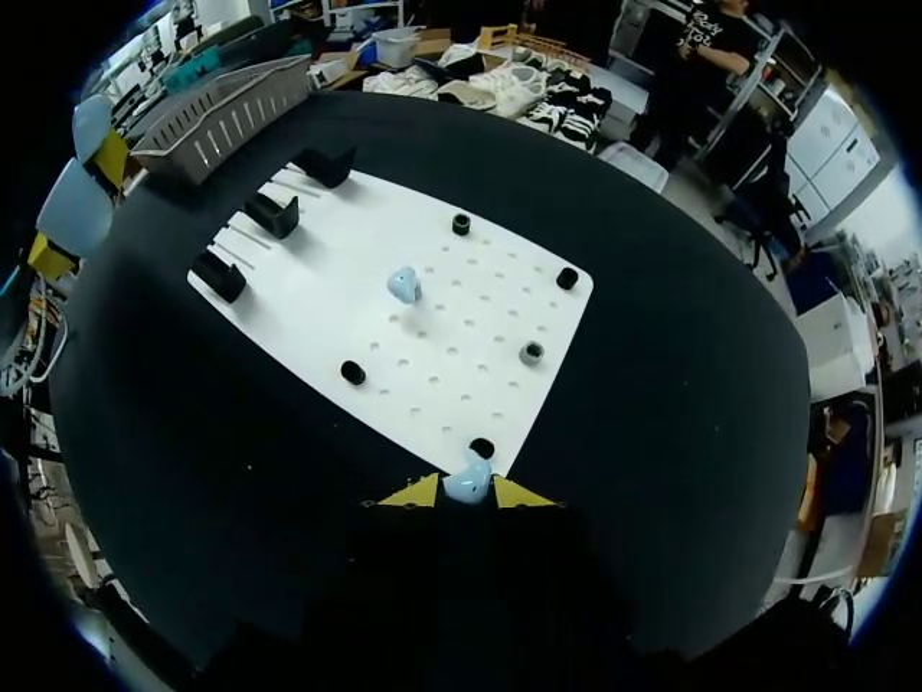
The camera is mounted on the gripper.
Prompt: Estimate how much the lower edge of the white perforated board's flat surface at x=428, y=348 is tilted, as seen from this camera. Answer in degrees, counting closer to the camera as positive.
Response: 18

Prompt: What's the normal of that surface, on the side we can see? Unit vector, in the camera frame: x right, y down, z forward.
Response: [0.06, -0.32, -0.94]

